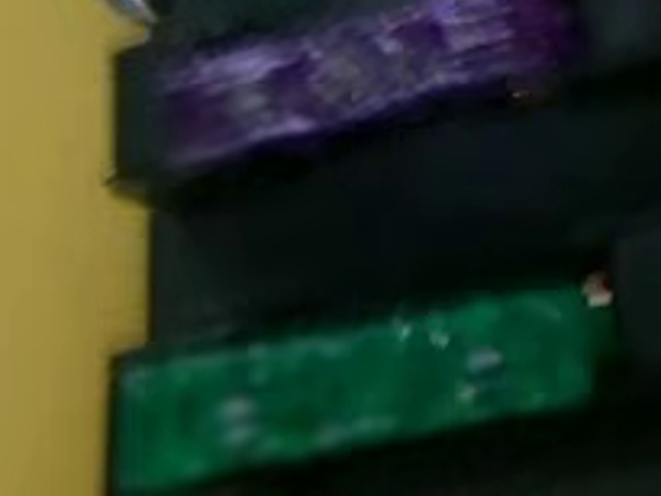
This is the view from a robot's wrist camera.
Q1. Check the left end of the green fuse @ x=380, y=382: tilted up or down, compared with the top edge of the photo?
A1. down

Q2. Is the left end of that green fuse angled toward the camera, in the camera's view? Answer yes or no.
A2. no

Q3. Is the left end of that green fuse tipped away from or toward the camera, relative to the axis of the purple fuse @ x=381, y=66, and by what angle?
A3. toward the camera by 4 deg

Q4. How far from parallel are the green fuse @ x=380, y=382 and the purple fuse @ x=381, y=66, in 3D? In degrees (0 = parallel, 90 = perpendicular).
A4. 6 deg

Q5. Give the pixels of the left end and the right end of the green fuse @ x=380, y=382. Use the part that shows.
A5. x=111, y=435 and x=610, y=339

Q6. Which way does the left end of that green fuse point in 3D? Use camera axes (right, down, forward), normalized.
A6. x=-0.88, y=0.10, z=0.46

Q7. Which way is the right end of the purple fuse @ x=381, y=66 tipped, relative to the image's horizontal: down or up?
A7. up

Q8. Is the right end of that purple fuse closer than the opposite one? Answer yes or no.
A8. yes

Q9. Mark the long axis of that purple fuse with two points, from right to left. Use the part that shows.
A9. x=574, y=12 and x=161, y=129

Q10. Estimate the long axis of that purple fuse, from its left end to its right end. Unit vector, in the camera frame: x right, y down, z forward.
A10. x=0.84, y=-0.18, z=-0.52

